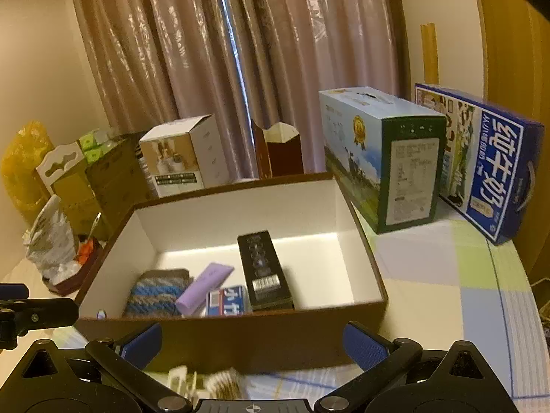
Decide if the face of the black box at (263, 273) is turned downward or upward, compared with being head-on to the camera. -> Upward.
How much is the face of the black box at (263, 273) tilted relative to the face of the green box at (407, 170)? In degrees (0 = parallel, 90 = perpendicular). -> 90 degrees.
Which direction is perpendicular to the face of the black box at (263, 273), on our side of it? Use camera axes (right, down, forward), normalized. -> [-0.16, -0.84, -0.52]
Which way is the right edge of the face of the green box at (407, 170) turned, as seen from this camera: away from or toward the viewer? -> Away from the viewer.
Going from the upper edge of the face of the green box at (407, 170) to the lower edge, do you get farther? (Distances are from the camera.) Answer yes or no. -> Yes.
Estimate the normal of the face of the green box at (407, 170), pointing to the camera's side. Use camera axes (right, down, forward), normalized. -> [0.14, 0.51, -0.85]
